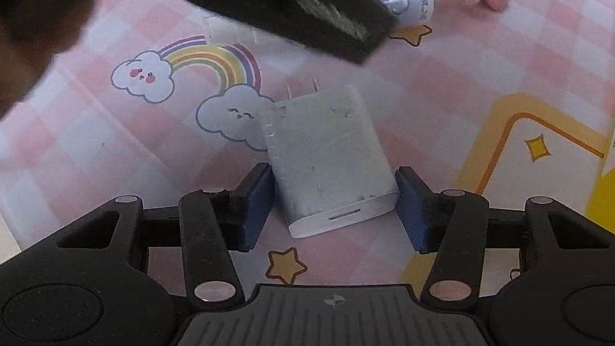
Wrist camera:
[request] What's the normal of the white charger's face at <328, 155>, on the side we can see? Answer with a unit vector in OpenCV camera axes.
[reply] (-0.10, -0.36, -0.93)
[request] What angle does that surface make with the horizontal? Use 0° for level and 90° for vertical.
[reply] 4°
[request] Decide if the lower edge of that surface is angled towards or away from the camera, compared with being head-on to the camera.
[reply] Towards
